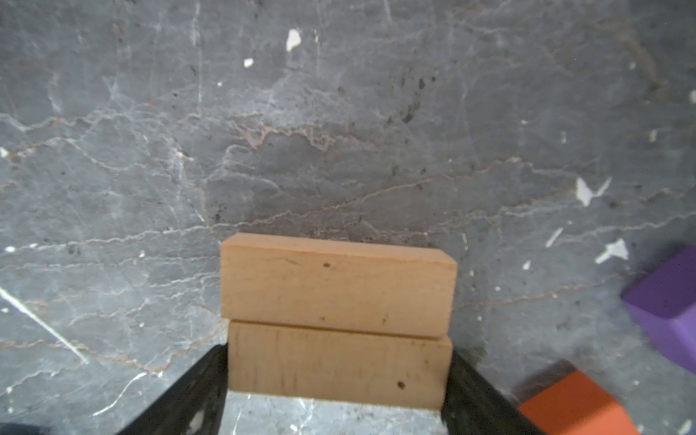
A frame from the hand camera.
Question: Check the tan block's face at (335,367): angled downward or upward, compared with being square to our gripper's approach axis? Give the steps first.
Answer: Normal (right, down, forward): [0.03, 0.12, -0.99]
Fingers: [-0.06, -0.45, 0.89]
Result: Up.

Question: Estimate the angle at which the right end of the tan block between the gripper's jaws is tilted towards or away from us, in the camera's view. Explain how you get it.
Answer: Ends: right (456,380); left (222,355)
Axis, left to right (right, down, forward): [0.99, 0.10, 0.04]
Result: Away by 3°.

